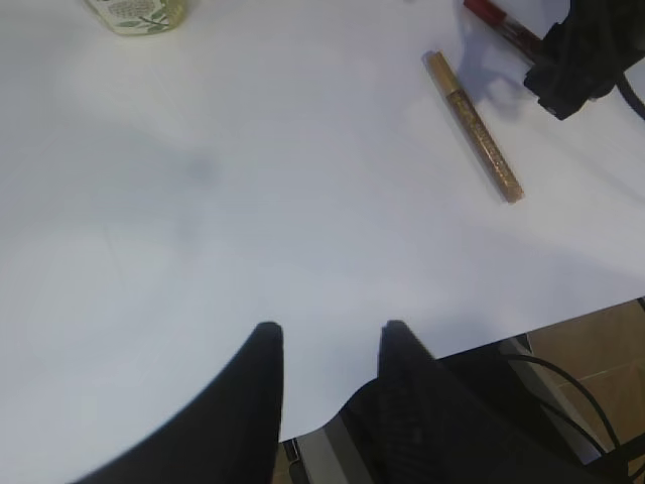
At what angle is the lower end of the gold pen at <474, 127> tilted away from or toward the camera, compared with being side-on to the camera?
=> 3 deg away from the camera
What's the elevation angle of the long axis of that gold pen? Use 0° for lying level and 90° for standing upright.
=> 1 deg
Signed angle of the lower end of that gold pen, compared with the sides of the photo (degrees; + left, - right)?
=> -30
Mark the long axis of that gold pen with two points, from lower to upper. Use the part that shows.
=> <517, 200> and <432, 53>
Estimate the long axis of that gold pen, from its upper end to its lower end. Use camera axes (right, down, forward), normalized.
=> (0.52, 0.85, 0.10)
